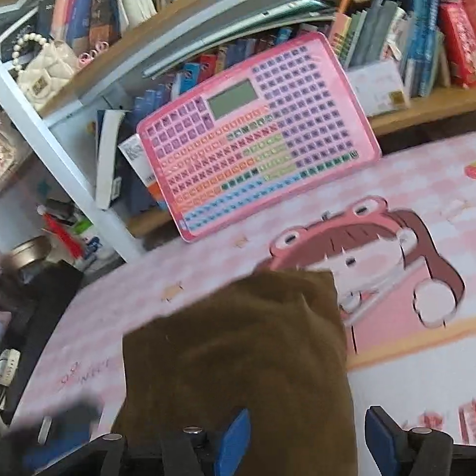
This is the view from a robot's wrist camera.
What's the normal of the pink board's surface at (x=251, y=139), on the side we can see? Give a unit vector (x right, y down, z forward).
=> x=-0.31, y=0.14, z=-0.94
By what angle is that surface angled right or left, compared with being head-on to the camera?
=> Left by 16 deg
